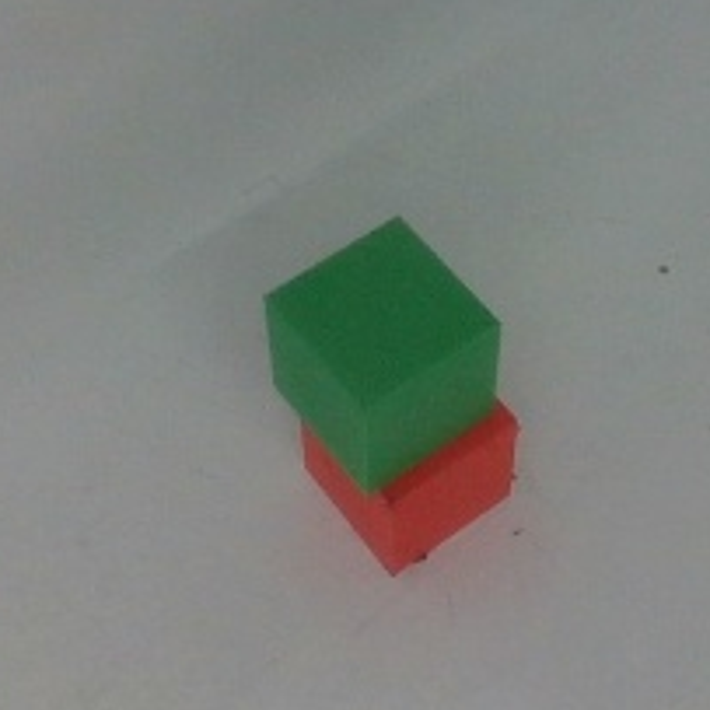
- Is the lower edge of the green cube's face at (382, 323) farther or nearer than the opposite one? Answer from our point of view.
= Nearer.
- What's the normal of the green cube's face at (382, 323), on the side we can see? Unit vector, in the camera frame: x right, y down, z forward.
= (-0.07, -0.49, -0.87)
